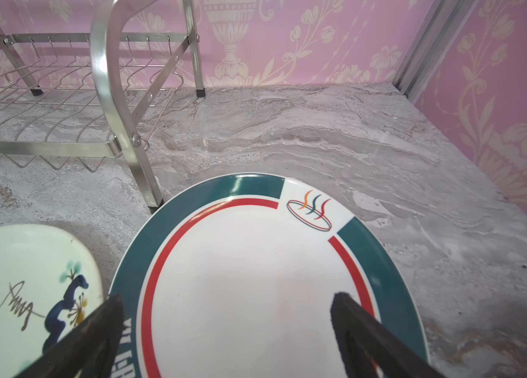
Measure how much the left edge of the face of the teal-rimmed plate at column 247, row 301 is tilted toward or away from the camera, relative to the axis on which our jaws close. away from the camera by 2°
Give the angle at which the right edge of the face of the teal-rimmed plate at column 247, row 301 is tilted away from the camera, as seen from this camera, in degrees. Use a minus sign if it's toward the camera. 3
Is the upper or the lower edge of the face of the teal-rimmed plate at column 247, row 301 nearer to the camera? the lower edge
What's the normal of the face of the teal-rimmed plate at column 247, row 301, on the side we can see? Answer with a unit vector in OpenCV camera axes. (0.09, -0.67, -0.74)
